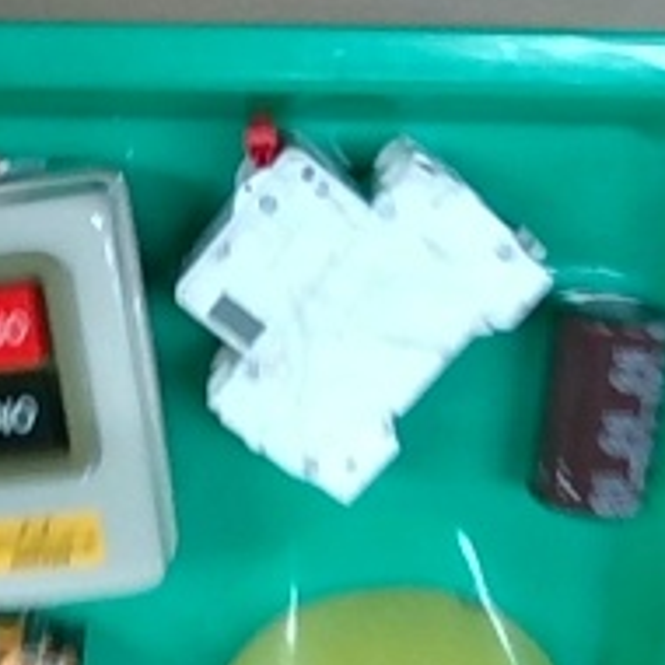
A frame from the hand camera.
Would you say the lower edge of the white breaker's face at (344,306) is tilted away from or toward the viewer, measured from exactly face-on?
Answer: Away.
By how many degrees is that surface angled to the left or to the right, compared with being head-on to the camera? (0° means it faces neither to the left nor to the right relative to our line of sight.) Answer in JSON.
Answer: {"direction": "right", "degrees": 4}
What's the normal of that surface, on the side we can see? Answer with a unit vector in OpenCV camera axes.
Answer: x=0.06, y=0.28, z=-0.96
